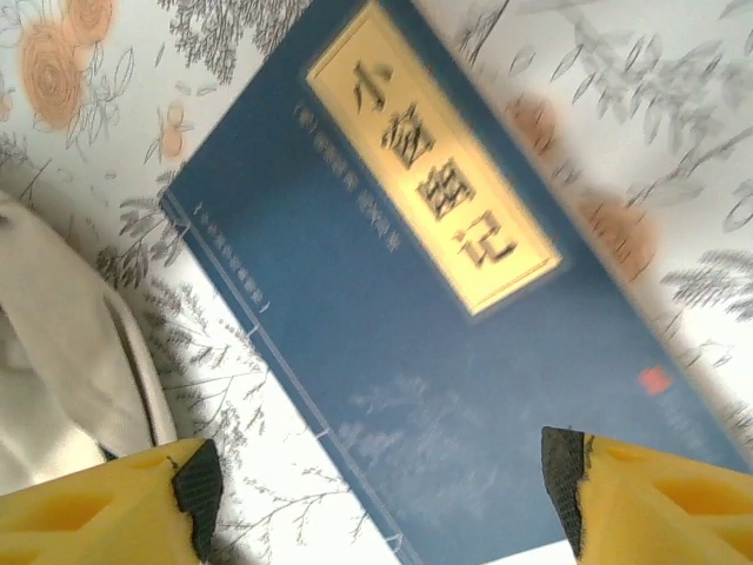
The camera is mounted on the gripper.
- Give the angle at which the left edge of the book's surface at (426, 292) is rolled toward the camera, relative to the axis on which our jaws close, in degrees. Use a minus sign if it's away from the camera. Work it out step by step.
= Normal (right, down, forward): (-0.42, 0.26, -0.87)
Line between the fingertips: (1.00, -0.02, -0.01)
Result: -25
